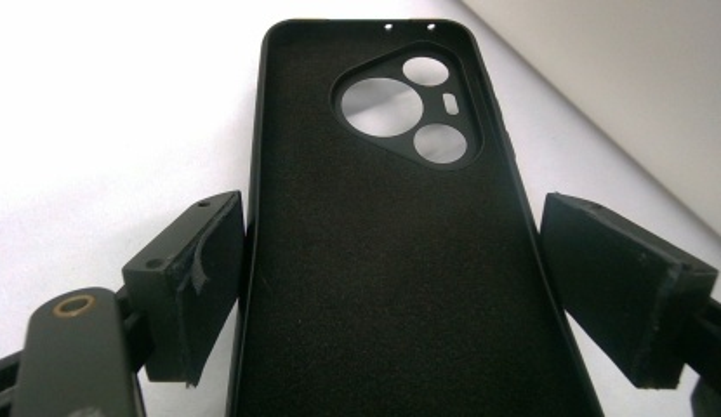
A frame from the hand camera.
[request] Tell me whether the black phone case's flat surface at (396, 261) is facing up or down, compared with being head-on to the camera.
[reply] up
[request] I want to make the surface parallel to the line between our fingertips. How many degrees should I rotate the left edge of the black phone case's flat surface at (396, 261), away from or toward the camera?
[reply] turn it 1° away from the camera
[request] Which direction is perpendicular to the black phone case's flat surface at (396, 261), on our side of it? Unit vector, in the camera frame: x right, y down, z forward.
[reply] (0.04, -0.48, -0.88)
